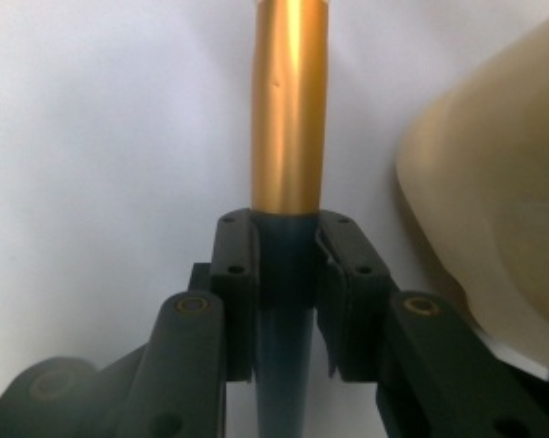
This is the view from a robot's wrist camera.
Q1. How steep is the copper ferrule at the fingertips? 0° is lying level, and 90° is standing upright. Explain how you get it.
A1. Ends: lower (286, 214); upper (291, 0)
Axis, upper to lower (right, down, forward): x=-0.01, y=0.96, z=0.28
Up: x=0.03, y=0.01, z=-1.00
Result: 16 degrees

